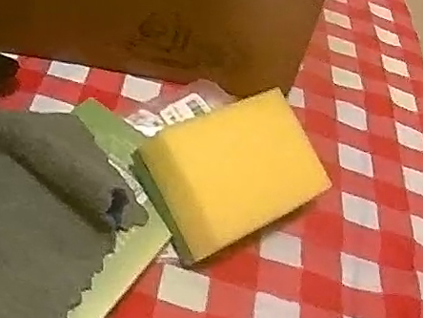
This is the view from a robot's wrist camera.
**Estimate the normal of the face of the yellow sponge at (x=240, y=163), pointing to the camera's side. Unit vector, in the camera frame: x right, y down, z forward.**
x=0.54, y=-0.35, z=-0.77

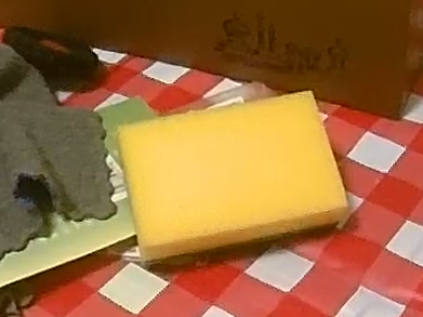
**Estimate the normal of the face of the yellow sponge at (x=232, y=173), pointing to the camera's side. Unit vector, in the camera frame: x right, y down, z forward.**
x=0.03, y=-0.36, z=-0.93

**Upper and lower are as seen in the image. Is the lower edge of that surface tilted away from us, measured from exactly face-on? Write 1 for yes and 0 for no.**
0

